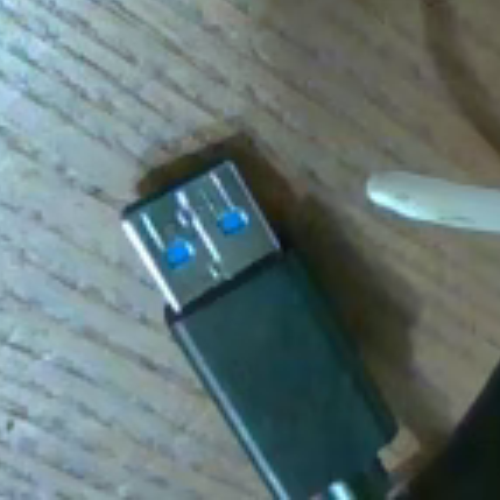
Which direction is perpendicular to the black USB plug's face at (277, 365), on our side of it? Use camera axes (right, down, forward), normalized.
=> (0.19, 0.29, -0.94)
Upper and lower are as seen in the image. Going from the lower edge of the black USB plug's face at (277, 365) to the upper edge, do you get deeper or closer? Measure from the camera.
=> closer
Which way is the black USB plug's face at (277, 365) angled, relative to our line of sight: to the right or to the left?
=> right
